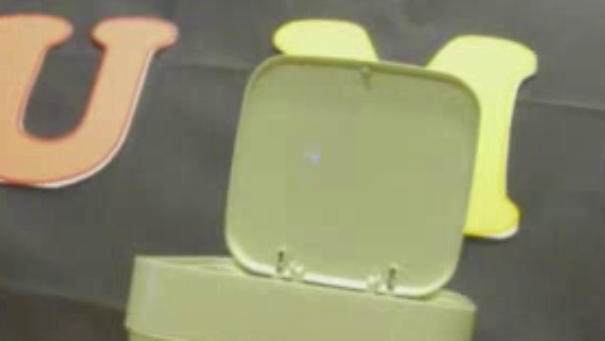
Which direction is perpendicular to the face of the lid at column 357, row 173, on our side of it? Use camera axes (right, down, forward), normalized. (-0.14, -0.07, -0.99)
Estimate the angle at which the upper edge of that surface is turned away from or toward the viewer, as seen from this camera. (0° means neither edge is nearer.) away by 4 degrees
